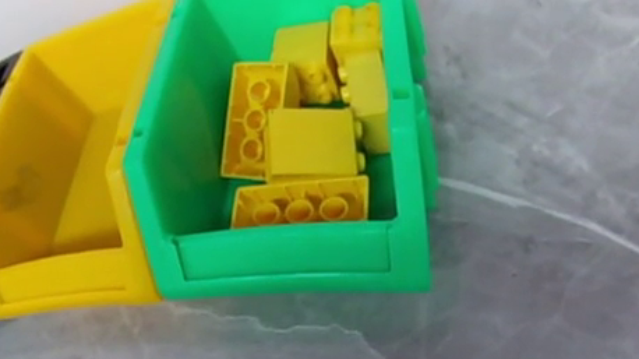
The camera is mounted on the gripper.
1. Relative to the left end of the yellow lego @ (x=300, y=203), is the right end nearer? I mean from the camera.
Yes
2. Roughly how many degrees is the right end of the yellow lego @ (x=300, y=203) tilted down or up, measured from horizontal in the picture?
Up by 5 degrees
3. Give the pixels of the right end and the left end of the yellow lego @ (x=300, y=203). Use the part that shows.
(x=370, y=198) and (x=229, y=210)
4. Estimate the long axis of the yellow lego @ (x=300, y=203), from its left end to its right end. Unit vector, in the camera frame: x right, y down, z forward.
x=0.97, y=-0.10, z=-0.23
